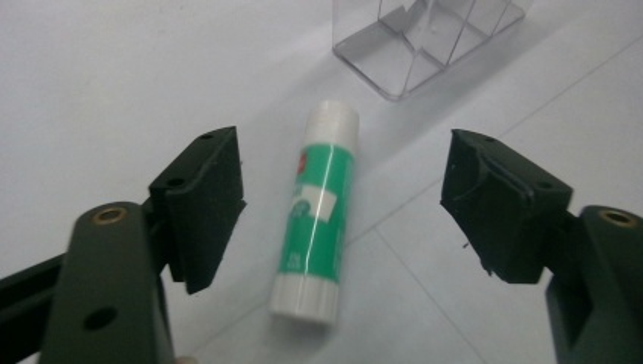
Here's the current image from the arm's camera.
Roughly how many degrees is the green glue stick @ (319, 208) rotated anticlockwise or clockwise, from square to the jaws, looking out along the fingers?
11° clockwise
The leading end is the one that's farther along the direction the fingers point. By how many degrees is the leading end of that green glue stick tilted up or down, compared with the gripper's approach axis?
46° up
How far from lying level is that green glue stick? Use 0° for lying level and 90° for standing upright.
2°
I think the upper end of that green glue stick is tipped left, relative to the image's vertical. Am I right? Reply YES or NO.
NO
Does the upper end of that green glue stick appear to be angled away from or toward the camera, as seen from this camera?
Away
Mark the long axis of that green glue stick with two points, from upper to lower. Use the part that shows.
(335, 102) and (302, 320)
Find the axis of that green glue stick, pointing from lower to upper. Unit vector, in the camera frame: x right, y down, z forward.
x=0.14, y=-0.89, z=0.44
